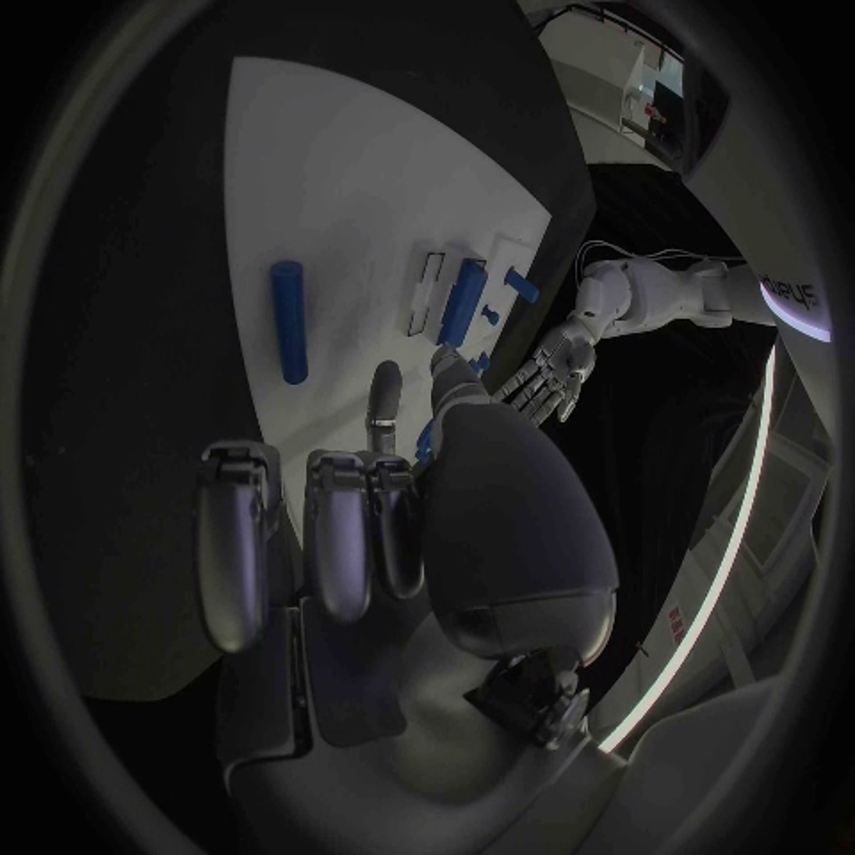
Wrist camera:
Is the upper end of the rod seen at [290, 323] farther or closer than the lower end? closer
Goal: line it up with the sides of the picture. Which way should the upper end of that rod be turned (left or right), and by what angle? turn it right by 5°
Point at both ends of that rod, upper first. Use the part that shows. [286, 260] and [296, 384]
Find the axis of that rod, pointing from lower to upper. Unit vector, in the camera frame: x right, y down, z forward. [0.27, -0.62, -0.74]
